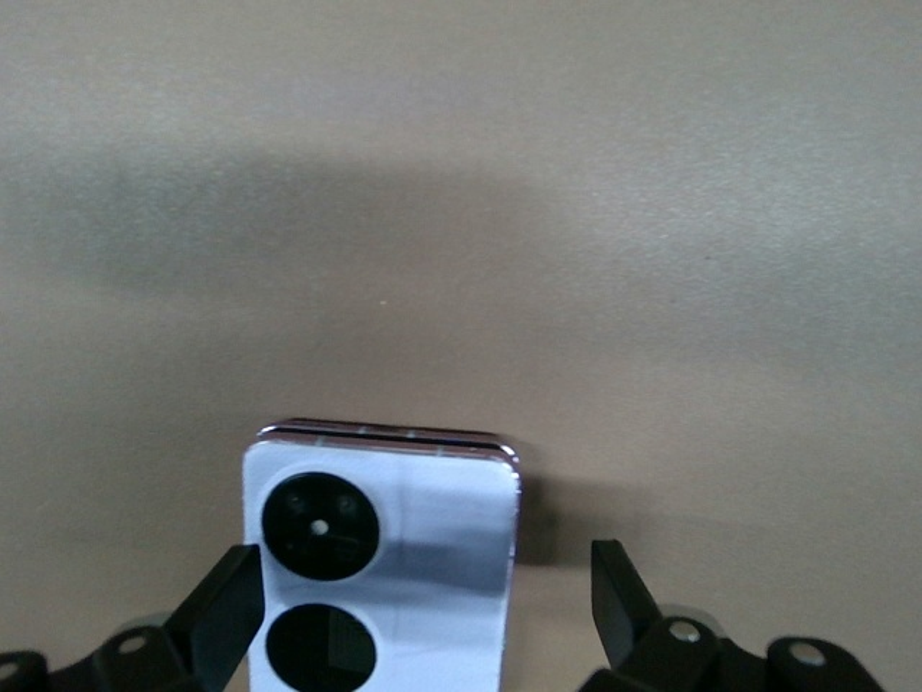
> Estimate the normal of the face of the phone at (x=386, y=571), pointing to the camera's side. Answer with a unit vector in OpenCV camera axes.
(-0.04, 0.20, -0.98)
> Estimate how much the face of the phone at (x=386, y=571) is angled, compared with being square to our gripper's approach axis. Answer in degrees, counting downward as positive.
5
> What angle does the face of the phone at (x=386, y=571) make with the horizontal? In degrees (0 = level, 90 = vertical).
2 degrees
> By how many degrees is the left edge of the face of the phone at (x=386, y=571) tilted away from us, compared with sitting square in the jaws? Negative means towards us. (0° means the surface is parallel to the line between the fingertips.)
3
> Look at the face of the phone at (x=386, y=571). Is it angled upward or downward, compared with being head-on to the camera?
Down
